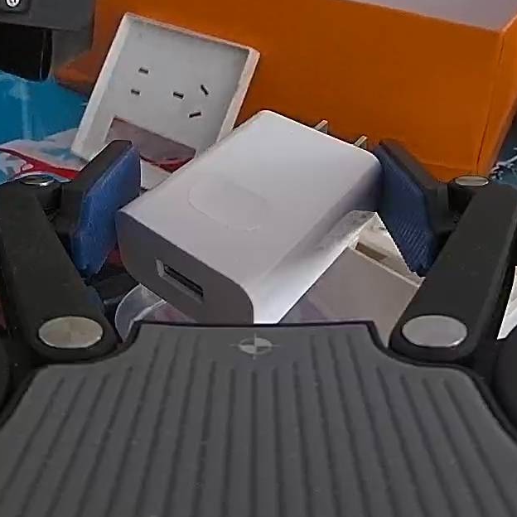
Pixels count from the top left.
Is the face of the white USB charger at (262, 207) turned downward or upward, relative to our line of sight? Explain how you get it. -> Normal (right, down, forward): [0.05, -0.63, -0.78]
Result: upward
